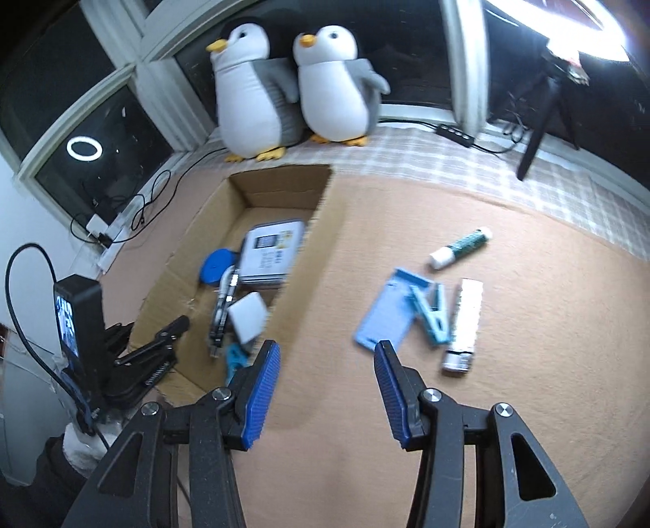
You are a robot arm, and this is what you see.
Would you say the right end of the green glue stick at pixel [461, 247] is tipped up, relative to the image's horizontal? Yes
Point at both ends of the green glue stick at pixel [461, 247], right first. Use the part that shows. [490, 230] and [431, 265]
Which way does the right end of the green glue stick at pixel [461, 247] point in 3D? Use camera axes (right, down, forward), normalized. x=0.89, y=-0.46, z=-0.01
